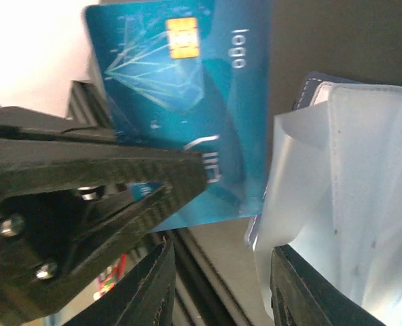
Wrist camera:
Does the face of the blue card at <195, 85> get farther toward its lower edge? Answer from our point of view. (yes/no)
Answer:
yes
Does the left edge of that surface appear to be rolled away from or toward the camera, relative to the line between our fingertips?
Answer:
toward
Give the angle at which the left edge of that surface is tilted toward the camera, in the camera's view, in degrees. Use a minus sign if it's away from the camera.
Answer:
6
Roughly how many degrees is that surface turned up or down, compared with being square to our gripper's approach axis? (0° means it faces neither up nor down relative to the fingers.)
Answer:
down by 5°
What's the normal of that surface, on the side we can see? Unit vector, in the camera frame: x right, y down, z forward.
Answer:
(0.13, 0.50, -0.86)
